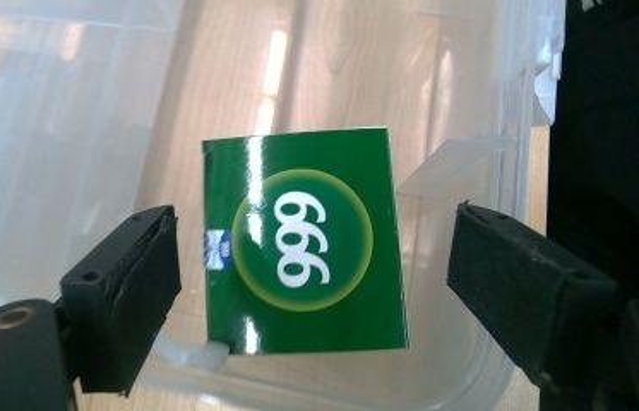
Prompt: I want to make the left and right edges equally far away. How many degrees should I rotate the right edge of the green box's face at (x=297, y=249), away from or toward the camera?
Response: Turn it away from the camera by 3°

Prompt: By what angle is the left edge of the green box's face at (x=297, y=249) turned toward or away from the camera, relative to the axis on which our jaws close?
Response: Away from the camera by 6°

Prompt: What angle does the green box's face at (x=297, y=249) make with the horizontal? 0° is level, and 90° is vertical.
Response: 3°

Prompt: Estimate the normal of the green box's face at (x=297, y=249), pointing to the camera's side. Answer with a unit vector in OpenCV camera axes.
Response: (0.01, -0.14, -0.99)

